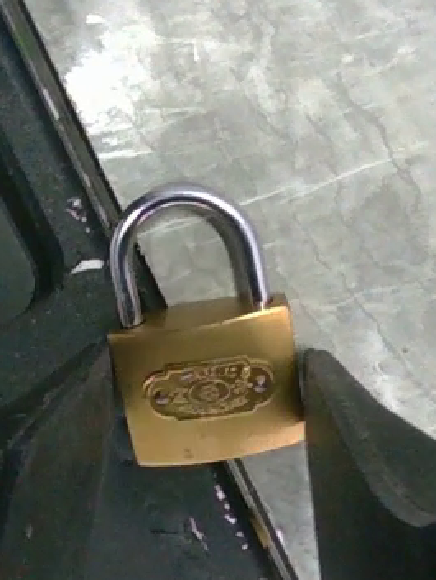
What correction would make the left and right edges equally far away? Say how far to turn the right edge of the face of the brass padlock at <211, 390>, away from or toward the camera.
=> Turn it 2° away from the camera.
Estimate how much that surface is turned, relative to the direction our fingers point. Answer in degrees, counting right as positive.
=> 0
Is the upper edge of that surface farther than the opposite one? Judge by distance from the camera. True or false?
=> False.
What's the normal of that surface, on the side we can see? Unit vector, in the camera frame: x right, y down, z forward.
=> (-0.03, 0.27, -0.96)
